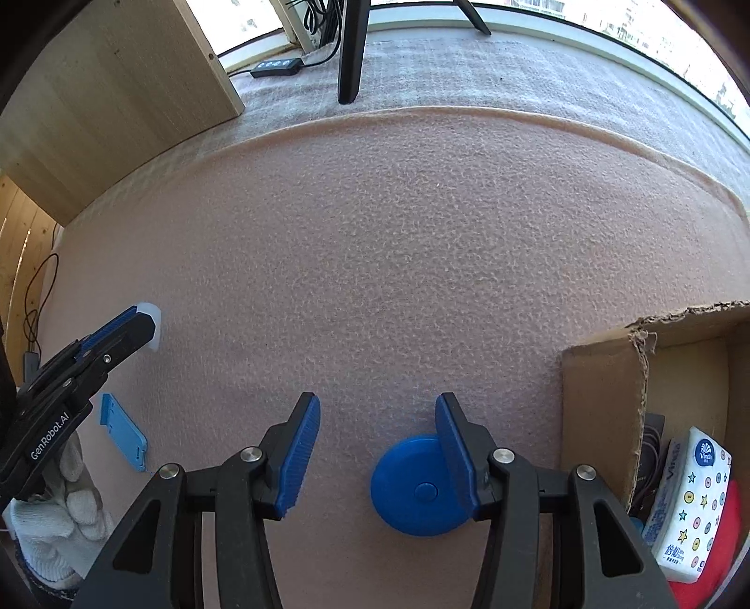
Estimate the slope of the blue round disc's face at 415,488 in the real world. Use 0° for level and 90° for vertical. 7°
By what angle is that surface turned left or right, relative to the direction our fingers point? 17° left
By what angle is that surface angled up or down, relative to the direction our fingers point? 30° up
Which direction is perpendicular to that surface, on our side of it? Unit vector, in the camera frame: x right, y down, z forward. [-0.26, -0.32, -0.91]
